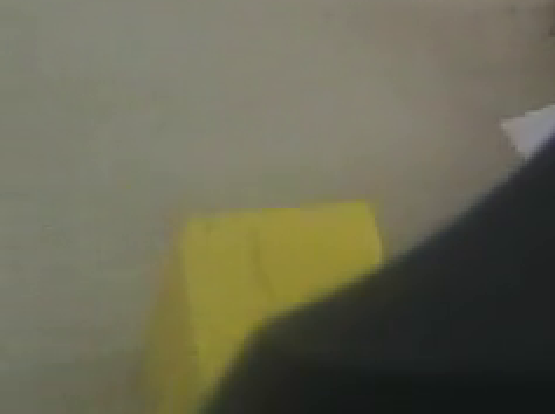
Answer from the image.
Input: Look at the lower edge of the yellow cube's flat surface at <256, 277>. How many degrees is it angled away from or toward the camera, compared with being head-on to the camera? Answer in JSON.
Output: {"direction": "toward", "degrees": 39}
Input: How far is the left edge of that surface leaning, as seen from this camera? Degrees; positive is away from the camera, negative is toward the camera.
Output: -5
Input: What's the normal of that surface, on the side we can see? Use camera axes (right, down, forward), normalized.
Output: [0.08, -0.67, -0.74]
